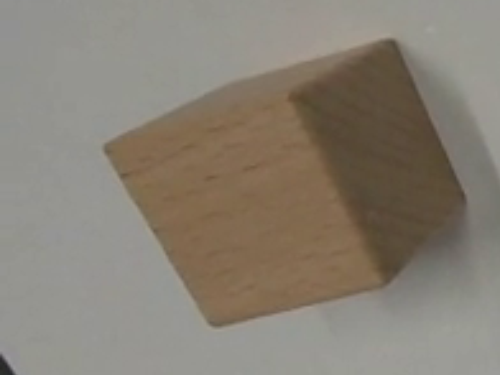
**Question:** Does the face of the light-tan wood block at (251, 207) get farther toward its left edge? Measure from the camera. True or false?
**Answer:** true

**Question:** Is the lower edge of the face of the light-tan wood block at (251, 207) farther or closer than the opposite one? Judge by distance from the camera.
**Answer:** farther

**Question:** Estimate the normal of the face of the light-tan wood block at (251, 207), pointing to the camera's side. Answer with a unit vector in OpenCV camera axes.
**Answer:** (-0.49, 0.35, -0.80)

